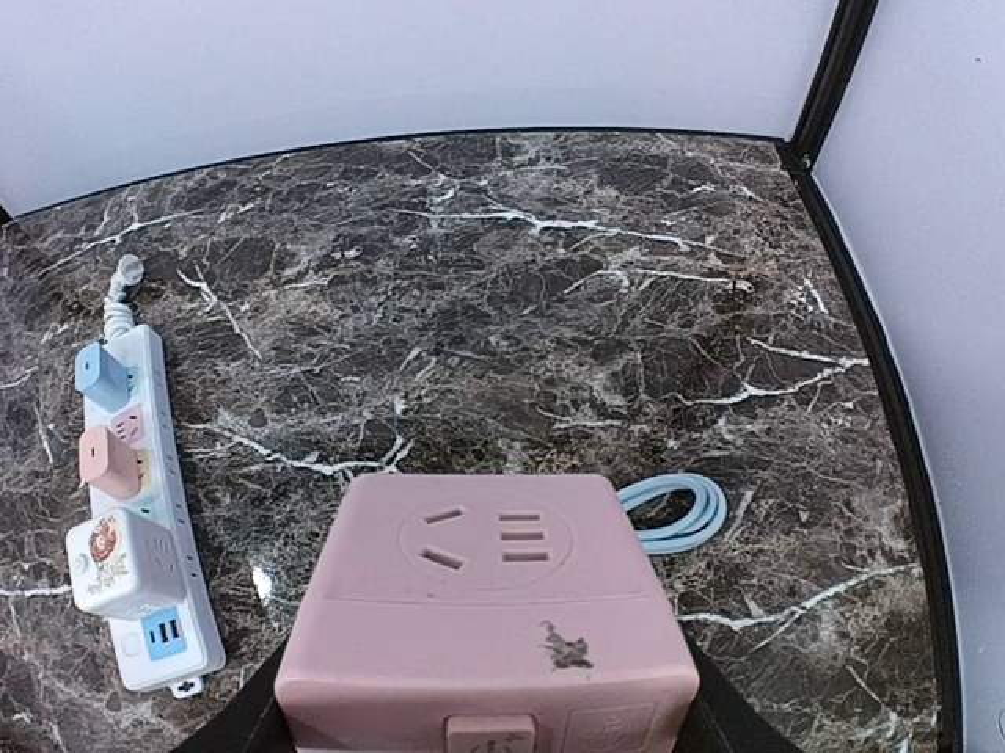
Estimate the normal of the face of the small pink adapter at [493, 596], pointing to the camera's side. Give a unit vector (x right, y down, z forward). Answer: x=0.03, y=-0.94, z=-0.33
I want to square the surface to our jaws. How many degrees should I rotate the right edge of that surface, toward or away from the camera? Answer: turn it 2 degrees toward the camera
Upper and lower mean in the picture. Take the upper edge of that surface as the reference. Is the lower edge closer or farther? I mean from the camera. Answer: closer
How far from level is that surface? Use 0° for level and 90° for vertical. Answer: 42 degrees
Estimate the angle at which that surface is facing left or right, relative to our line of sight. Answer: 3 degrees right
